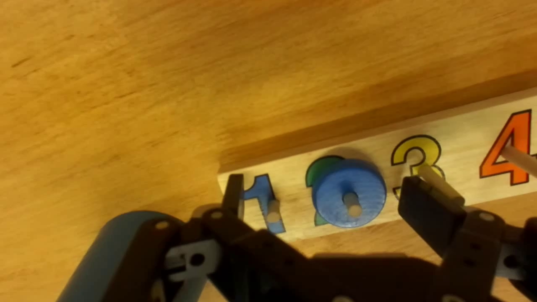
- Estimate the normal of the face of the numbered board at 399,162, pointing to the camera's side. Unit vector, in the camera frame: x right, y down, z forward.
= x=-0.03, y=0.42, z=-0.91
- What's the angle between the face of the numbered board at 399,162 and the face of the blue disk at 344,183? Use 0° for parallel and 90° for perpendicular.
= 3 degrees
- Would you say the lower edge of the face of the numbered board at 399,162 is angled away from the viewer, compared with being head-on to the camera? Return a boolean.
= True
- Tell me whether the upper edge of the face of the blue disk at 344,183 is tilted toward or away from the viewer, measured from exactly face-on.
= Toward
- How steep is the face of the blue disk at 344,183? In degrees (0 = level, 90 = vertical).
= 1 degree
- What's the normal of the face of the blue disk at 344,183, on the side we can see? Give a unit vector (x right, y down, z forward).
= x=-0.02, y=0.37, z=-0.93
